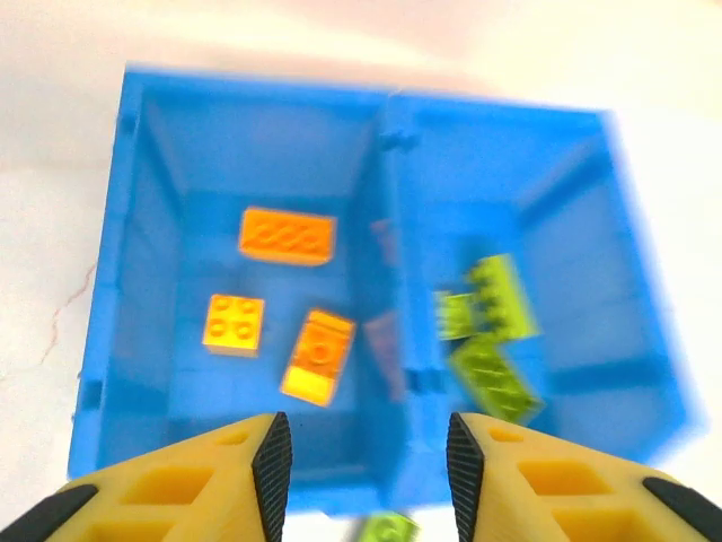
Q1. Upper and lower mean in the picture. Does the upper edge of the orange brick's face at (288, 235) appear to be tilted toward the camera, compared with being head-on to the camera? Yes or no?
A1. No.

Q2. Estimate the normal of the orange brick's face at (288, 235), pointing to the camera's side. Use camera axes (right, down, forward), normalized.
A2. (0.15, -0.24, -0.96)

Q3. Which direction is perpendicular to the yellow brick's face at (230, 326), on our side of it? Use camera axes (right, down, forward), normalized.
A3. (0.09, -0.25, -0.96)

